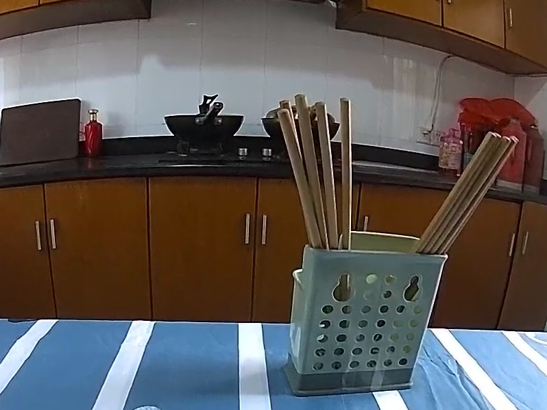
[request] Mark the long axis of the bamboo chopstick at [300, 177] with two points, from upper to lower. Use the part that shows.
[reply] [282, 106] and [316, 248]
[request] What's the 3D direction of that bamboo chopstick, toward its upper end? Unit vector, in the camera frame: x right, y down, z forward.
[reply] (-0.23, -0.81, -0.54)
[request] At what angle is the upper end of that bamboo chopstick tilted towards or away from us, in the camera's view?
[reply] 31 degrees towards
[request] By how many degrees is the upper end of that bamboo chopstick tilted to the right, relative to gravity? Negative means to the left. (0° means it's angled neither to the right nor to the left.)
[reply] -16
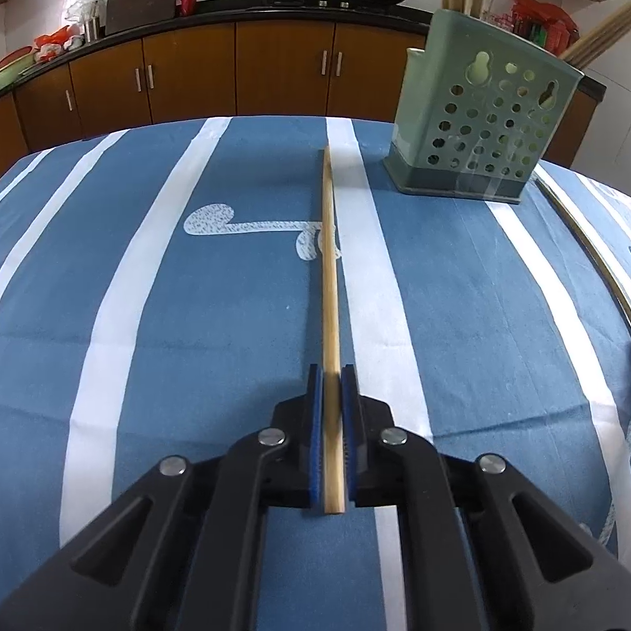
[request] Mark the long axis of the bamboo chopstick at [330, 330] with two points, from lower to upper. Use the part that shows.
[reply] [335, 513] and [326, 146]
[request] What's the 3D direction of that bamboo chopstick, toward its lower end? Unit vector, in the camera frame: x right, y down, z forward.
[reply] (-0.01, 0.82, -0.57)
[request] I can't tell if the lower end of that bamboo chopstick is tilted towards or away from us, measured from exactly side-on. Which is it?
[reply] towards
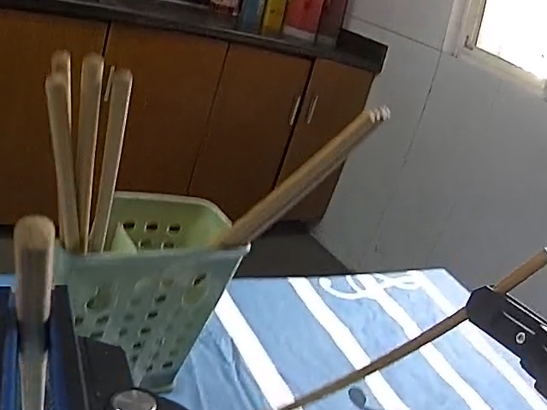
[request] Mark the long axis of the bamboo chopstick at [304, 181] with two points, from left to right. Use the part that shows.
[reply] [218, 252] and [385, 105]
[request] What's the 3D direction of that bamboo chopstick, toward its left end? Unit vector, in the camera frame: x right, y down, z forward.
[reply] (-0.71, 0.58, 0.40)
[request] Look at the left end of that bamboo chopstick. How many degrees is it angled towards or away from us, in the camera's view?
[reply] 20 degrees away
